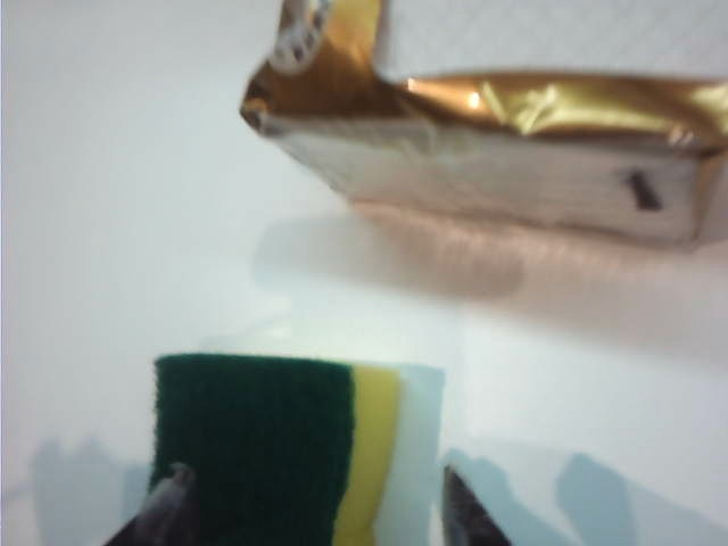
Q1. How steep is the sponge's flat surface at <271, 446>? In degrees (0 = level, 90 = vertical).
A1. 4 degrees.

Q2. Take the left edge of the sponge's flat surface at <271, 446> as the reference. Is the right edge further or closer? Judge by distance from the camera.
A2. Closer.

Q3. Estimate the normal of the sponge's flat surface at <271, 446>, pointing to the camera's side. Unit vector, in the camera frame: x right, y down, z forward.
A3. [-0.50, -0.14, -0.86]

